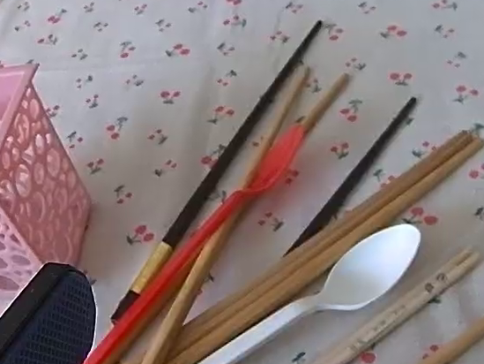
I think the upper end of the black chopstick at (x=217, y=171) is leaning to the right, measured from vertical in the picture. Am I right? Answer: Yes
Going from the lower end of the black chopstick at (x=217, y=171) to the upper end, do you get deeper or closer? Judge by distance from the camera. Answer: Deeper
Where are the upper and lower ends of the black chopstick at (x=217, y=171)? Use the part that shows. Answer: (x=322, y=21) and (x=115, y=322)
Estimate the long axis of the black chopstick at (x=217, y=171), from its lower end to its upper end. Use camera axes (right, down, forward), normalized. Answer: [0.48, -0.73, 0.49]
